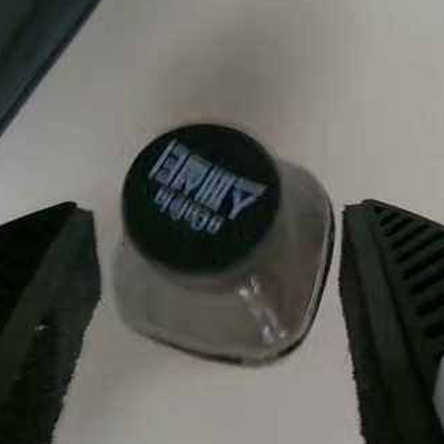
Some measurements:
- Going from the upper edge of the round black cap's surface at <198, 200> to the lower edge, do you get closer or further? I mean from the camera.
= Closer
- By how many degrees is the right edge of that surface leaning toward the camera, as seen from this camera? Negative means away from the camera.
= 7
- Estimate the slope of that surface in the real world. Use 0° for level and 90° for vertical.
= 1°
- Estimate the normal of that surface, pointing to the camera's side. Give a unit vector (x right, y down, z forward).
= x=-0.08, y=-0.27, z=-0.96
